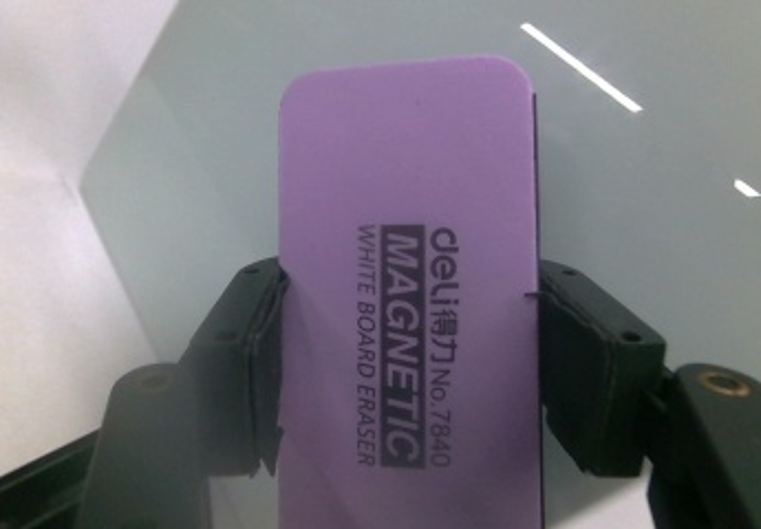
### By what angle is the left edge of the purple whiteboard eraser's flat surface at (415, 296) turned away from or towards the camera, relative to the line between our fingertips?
away from the camera by 9°

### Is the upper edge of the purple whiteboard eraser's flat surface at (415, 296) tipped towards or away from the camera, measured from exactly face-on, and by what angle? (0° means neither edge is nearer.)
away from the camera by 2°

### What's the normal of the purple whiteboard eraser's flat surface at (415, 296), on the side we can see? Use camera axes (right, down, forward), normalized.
x=-0.11, y=-0.11, z=-0.99

